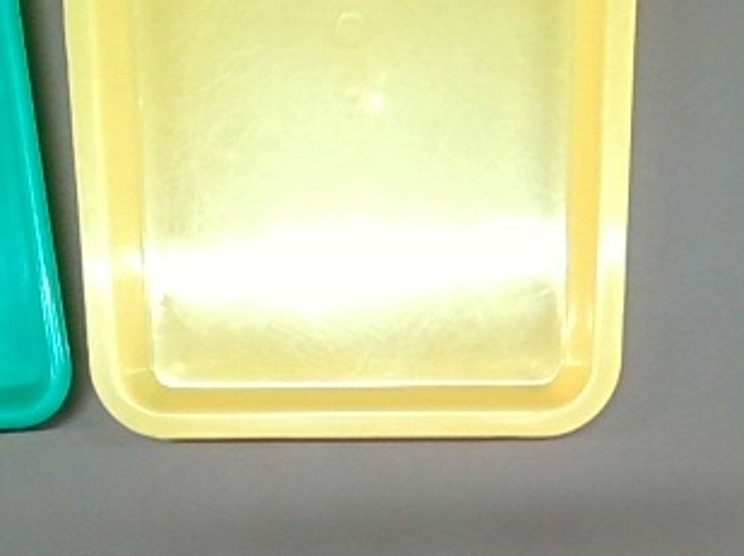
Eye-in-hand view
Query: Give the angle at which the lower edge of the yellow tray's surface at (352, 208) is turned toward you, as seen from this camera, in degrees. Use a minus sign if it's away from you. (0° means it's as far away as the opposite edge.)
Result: 9
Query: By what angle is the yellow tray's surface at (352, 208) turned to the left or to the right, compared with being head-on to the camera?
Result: 4 deg to the left
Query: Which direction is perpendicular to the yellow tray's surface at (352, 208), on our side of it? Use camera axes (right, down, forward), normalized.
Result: x=-0.05, y=-0.09, z=-0.99
